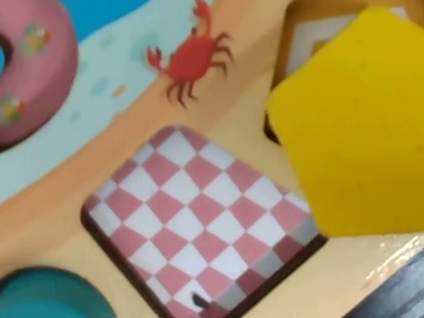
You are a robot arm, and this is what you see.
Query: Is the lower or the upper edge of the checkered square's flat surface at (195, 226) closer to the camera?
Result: the upper edge
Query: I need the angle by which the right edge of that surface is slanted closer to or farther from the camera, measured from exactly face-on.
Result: 0 degrees
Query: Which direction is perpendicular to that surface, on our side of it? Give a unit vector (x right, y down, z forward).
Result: [0.01, 0.40, -0.92]
